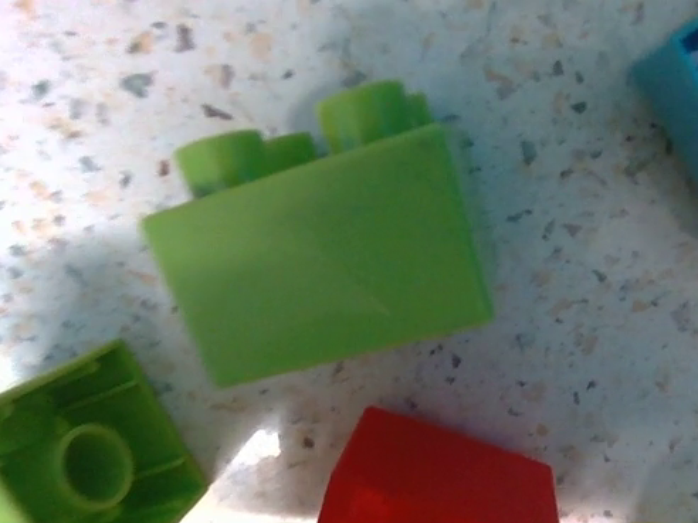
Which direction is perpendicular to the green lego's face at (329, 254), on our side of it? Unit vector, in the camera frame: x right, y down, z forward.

[-0.26, 0.22, -0.94]

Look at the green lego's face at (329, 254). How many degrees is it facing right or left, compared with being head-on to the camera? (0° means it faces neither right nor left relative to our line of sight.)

17° left

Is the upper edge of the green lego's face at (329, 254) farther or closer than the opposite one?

closer

